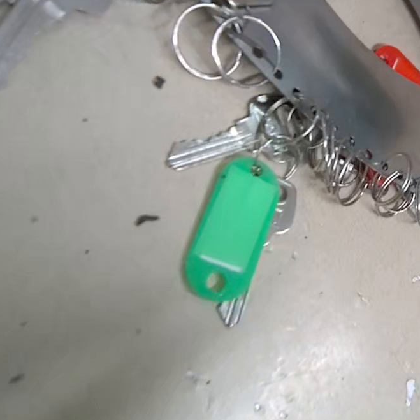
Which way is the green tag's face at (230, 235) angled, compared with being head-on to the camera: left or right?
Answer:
right
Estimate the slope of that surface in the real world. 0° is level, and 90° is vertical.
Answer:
5°
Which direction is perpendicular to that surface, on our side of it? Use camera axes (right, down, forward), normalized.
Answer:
(0.24, -0.15, -0.96)
